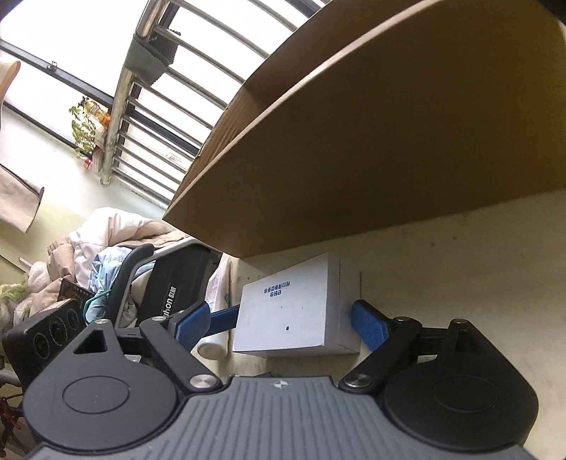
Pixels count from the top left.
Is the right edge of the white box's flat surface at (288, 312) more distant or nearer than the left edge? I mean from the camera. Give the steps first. Normal (right, down, forward): [-0.71, -0.43, -0.56]
Result: Nearer
